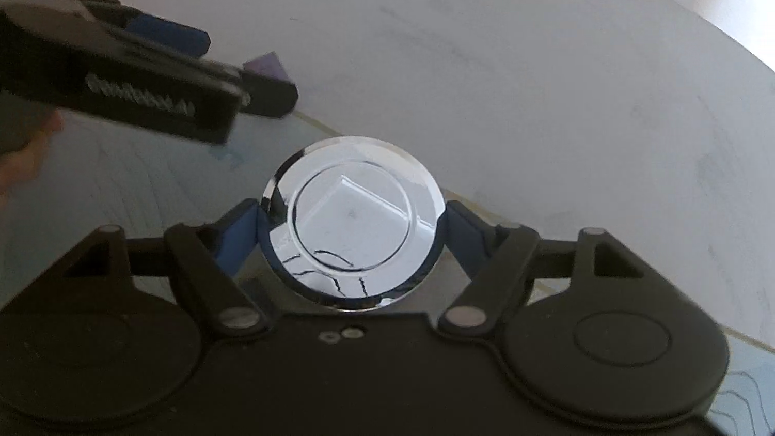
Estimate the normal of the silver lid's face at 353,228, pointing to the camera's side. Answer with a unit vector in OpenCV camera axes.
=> [0.10, -0.26, -0.96]
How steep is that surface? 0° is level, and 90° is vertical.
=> 8 degrees
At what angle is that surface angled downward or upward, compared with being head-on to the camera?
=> Up by 13 degrees
